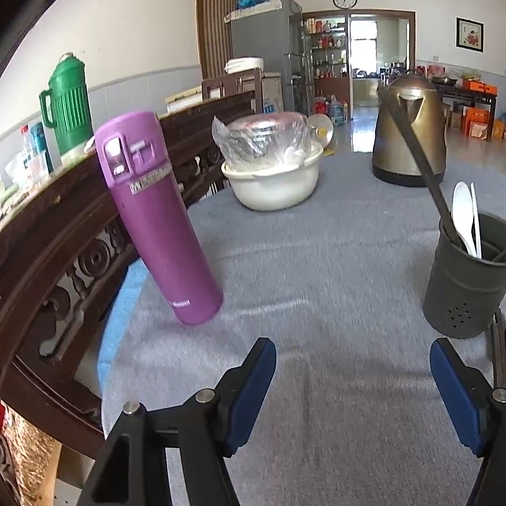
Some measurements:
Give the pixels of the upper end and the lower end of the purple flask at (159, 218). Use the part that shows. (134, 110) and (204, 322)
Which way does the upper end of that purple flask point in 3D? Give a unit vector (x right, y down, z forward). (-0.19, -0.80, -0.57)
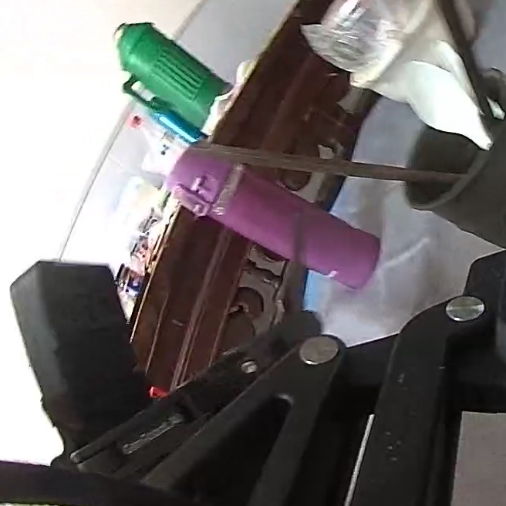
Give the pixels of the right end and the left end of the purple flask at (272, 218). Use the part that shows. (375, 267) and (174, 161)
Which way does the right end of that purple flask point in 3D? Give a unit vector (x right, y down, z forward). (0.90, 0.39, 0.17)
